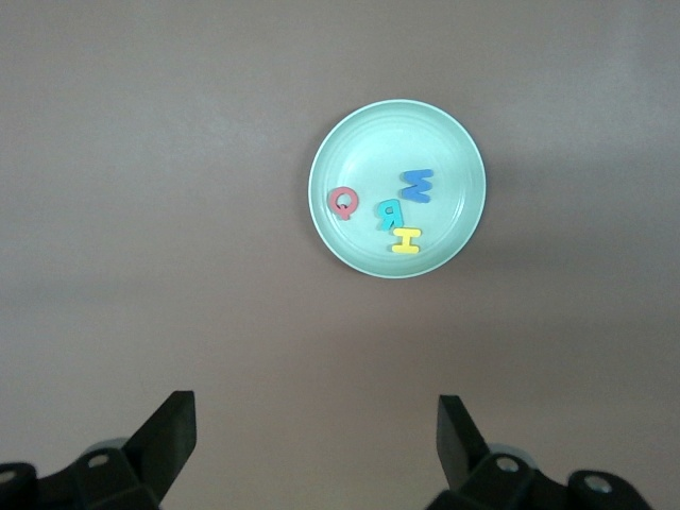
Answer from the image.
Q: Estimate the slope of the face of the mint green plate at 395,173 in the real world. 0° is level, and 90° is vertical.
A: 1°
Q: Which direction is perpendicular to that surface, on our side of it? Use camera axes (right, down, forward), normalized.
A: [-0.02, 0.24, -0.97]
